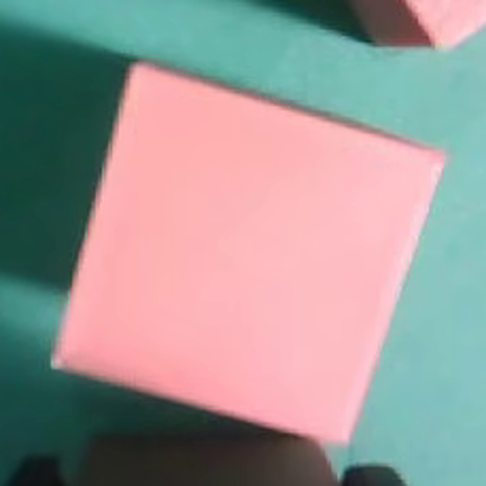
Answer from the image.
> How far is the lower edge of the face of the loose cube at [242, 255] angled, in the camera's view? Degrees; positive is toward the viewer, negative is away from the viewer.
-11
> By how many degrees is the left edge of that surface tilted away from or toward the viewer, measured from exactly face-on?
4° toward
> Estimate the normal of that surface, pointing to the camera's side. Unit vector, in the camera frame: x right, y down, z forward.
[0.07, 0.18, -0.98]
